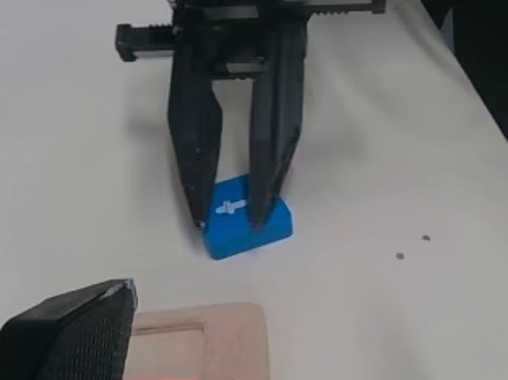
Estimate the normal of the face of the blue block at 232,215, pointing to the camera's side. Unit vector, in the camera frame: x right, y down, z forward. [-0.09, -0.70, -0.71]
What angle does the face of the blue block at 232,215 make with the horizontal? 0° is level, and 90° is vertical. 7°
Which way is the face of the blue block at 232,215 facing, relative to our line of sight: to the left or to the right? to the left
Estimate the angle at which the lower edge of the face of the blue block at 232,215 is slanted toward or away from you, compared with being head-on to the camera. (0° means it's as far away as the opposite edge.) toward me by 42°
